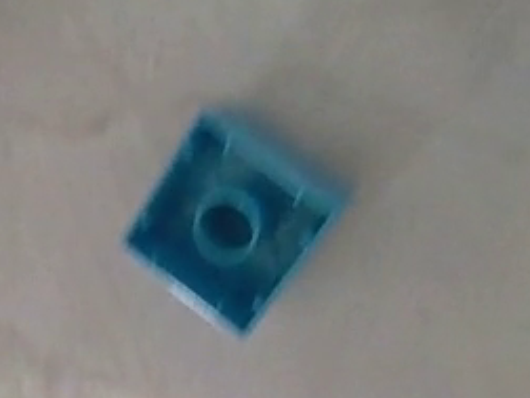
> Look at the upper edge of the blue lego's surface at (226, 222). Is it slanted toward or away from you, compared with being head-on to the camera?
Toward.
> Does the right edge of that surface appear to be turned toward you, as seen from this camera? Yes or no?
Yes.
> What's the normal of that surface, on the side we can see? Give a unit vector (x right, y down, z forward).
[-0.25, 0.12, -0.96]
